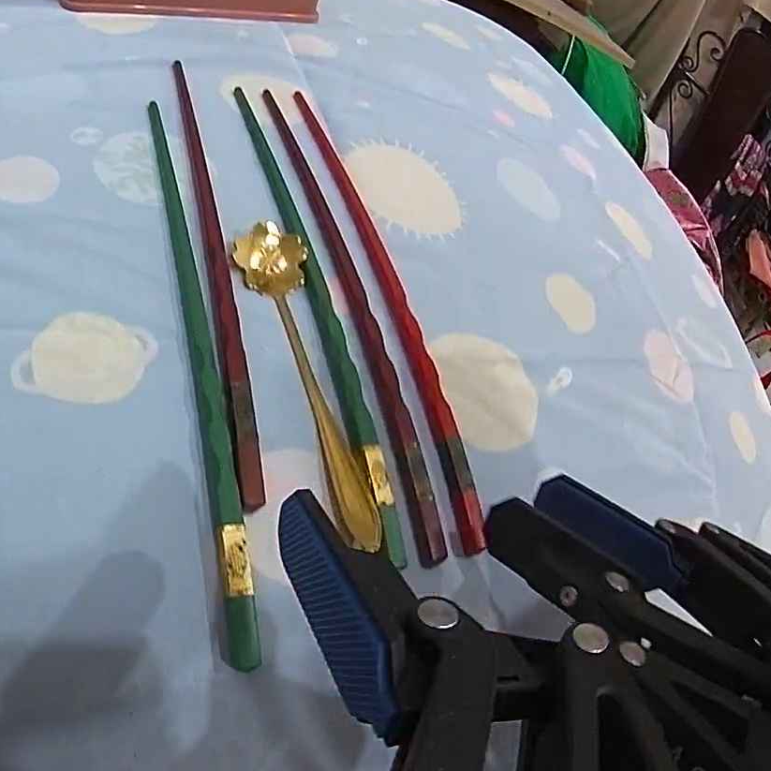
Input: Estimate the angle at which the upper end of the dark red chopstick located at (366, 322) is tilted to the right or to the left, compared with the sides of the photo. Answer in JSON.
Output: {"direction": "left", "degrees": 20}
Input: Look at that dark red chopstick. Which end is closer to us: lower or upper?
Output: lower
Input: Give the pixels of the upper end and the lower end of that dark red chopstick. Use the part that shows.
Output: (263, 90) and (437, 564)
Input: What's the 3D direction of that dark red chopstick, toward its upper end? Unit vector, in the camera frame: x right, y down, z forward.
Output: (-0.30, -0.86, 0.41)
